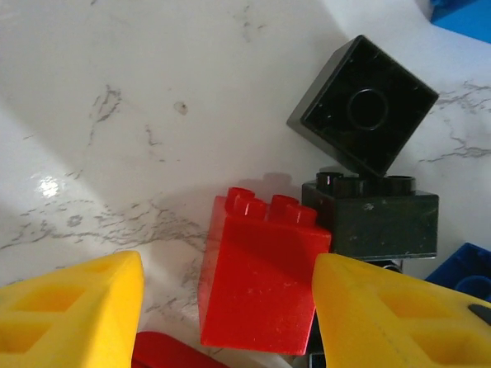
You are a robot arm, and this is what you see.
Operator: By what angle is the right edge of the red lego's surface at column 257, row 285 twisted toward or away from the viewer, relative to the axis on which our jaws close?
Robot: 3° away
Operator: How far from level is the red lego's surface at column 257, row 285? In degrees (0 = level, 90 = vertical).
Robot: 1°
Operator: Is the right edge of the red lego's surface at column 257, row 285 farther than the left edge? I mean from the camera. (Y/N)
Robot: Y
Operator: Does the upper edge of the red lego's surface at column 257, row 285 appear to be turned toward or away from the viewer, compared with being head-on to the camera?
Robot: Toward
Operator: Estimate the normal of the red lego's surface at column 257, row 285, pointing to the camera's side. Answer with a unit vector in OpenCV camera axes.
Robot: x=0.10, y=0.14, z=-0.98
